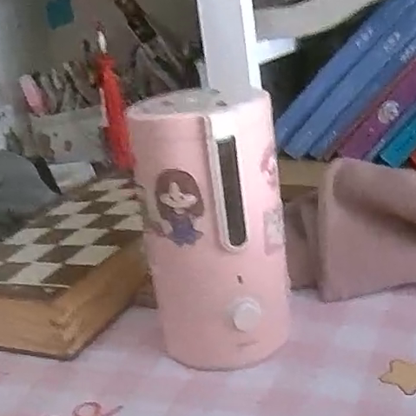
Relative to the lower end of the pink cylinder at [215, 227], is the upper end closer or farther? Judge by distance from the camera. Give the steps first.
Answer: Ends: upper [194, 88]; lower [236, 367]
Axis, lower to upper (right, down, forward): [-0.14, -0.92, -0.35]
Result: closer
